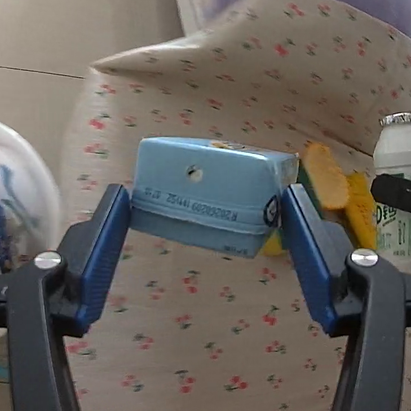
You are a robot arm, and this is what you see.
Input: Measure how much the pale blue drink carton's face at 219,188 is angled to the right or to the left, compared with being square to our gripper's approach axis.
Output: 11 degrees left
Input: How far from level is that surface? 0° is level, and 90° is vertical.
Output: 39 degrees
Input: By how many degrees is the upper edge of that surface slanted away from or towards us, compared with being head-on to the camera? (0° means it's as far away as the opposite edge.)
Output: 5 degrees away
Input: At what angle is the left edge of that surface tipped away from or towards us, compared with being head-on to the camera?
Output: 6 degrees away
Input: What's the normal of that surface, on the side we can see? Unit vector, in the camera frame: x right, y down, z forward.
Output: [-0.14, -0.05, -0.99]
